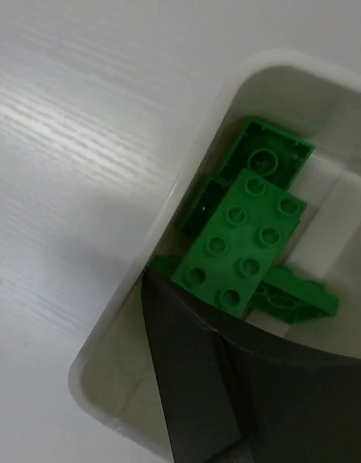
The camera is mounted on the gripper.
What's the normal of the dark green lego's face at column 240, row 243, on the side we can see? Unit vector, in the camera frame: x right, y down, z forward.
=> [0.18, -0.17, -0.97]
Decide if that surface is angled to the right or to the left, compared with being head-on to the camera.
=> Right
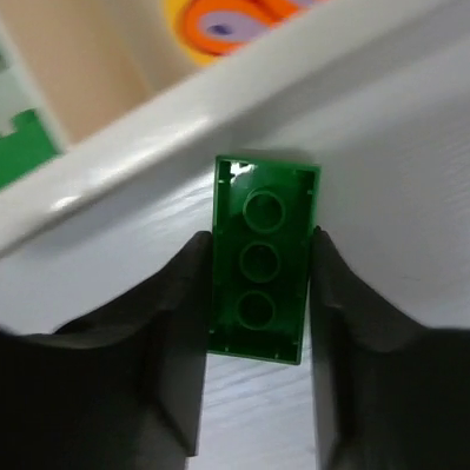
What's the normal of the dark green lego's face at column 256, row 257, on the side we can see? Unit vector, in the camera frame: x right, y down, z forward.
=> [-0.11, 0.21, -0.97]
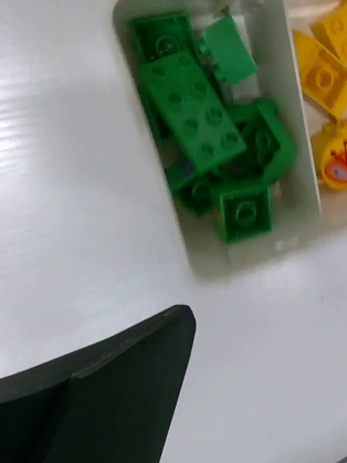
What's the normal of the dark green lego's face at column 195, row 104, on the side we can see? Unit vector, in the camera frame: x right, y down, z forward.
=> [0.07, -0.04, -1.00]
